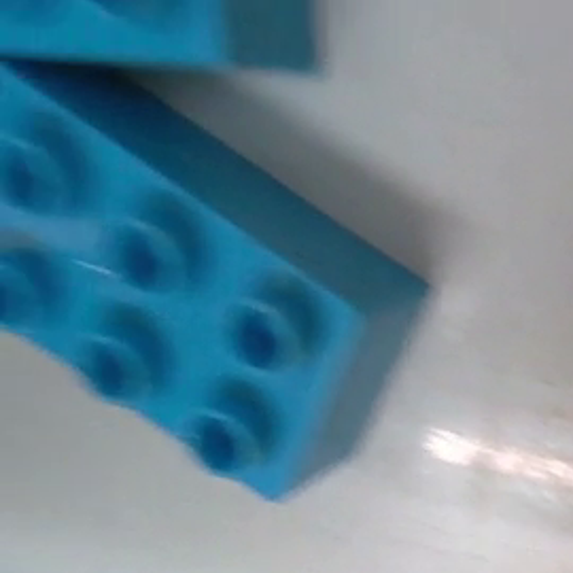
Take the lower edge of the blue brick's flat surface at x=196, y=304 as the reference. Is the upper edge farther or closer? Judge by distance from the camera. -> closer
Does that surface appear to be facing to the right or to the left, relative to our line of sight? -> to the left
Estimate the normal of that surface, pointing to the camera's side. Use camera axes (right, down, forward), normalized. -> x=-0.56, y=0.17, z=-0.81
